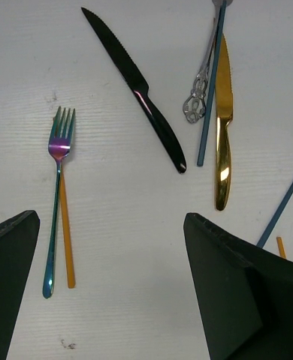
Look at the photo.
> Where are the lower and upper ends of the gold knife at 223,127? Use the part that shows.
222,210 and 224,36
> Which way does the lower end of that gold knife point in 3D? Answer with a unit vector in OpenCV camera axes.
(-0.02, 1.00, -0.03)
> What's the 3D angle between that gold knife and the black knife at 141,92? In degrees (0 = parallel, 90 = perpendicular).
31 degrees
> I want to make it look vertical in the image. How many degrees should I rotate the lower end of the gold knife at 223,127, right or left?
Turn it 1 degree right
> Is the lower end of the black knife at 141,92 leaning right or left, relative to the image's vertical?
Right
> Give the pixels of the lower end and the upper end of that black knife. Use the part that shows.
187,170 and 88,3
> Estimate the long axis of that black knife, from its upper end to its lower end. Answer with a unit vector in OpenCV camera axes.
(0.50, 0.86, 0.01)
